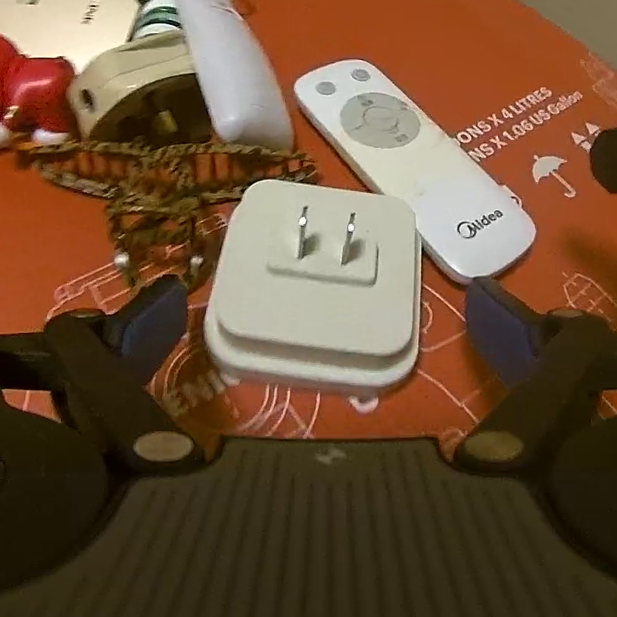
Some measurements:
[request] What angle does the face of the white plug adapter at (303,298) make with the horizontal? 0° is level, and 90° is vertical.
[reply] 9 degrees.
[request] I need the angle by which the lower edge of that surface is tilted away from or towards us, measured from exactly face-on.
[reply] 18 degrees towards.
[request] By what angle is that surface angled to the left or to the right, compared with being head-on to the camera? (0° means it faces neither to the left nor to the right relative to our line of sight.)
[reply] 0 degrees.
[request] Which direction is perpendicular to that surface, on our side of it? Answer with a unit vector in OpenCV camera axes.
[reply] (0.01, -0.30, -0.95)
